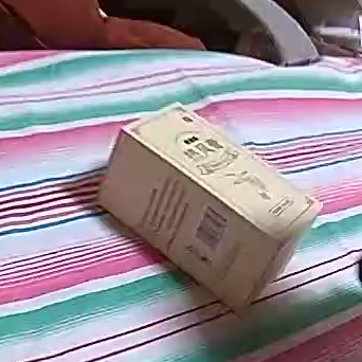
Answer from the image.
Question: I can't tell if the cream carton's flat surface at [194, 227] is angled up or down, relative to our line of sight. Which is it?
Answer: down

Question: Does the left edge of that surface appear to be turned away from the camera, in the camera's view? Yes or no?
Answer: yes

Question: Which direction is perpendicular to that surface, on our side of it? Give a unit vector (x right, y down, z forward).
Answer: (-0.51, 0.29, -0.81)

